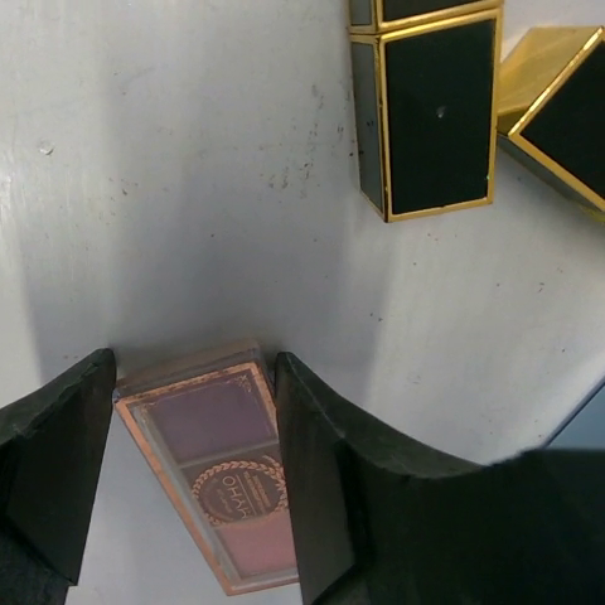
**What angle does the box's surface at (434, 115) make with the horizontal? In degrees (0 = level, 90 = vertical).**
0°.

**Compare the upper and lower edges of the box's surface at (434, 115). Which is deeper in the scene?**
Lower.

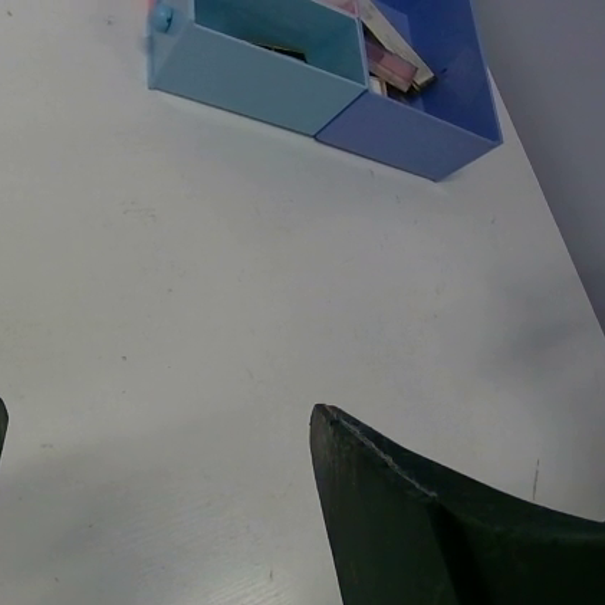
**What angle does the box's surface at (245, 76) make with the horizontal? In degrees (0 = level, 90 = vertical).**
89°.

